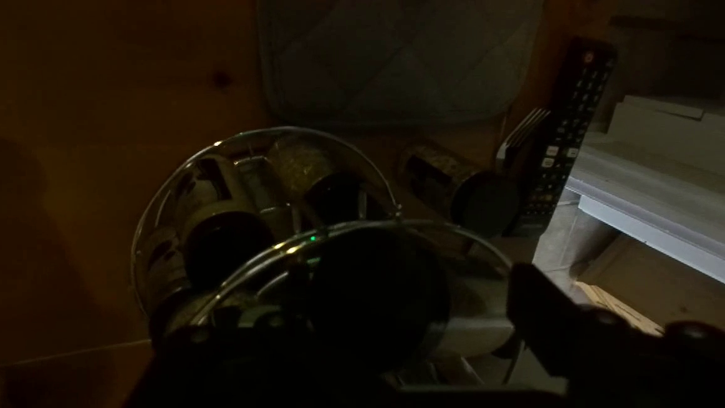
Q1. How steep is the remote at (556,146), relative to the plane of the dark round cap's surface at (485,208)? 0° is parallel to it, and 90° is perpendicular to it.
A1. 6 deg

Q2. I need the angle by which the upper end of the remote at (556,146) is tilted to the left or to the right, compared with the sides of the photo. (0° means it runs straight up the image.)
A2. to the right by 20 deg

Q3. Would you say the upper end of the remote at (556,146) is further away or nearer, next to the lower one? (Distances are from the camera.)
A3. nearer

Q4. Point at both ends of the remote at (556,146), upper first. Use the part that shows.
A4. (595,40) and (523,241)

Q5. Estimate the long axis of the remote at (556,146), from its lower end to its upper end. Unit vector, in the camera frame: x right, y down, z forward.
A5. (0.17, -0.92, -0.36)

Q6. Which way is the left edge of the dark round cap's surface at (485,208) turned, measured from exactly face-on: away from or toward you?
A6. toward me

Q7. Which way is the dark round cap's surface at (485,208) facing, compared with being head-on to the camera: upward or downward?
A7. downward

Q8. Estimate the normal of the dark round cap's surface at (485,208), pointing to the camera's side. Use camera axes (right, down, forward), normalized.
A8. (0.32, 0.29, -0.90)

